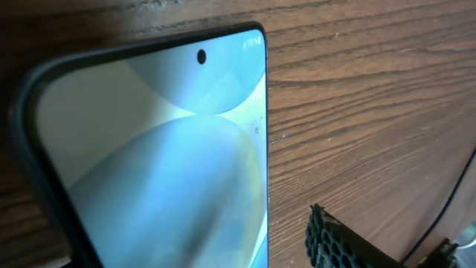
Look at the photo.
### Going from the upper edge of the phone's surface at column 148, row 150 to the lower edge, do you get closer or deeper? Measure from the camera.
deeper

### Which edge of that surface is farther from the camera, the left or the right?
the right edge

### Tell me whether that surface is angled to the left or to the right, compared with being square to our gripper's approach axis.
to the right

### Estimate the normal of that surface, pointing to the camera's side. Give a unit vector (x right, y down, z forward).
x=0.61, y=0.26, z=-0.75

